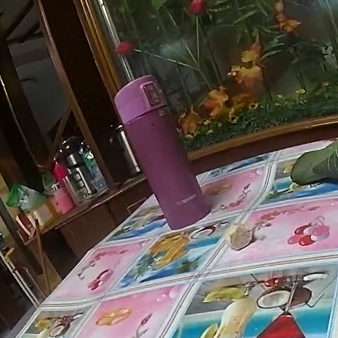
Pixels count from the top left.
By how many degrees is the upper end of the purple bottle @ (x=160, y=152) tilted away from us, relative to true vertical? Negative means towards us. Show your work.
Ends: upper (x=131, y=81); lower (x=191, y=224)
Axis, lower to upper (right, down, forward): [-0.40, -0.90, -0.14]
Up: [-0.41, -0.90, -0.11]
Result: -2
